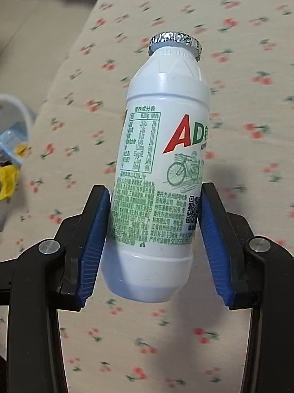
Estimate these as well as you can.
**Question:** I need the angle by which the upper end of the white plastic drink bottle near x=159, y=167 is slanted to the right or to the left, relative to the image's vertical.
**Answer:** 7° to the right.

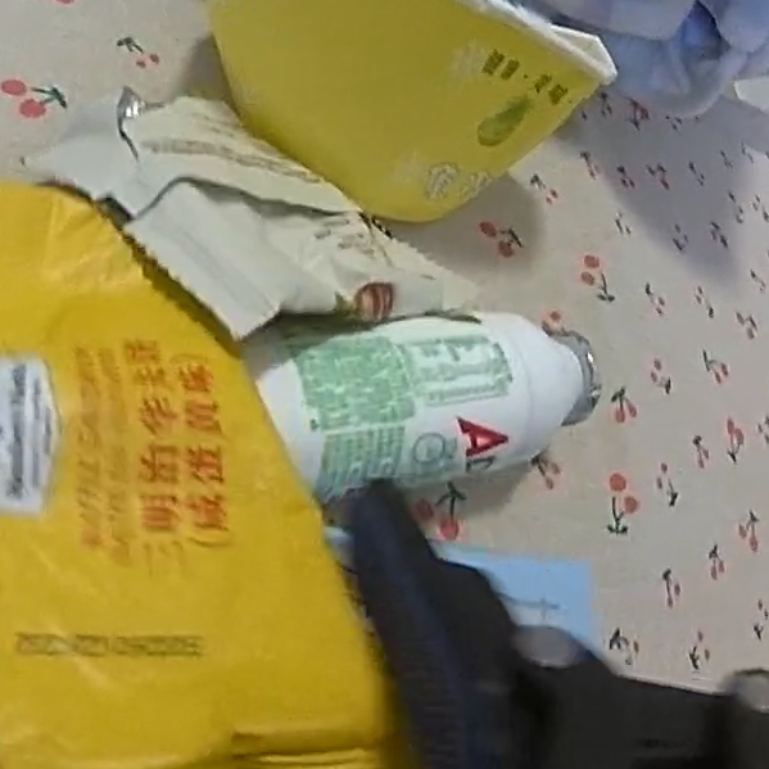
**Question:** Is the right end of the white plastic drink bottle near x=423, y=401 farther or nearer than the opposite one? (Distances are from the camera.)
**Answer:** Farther.

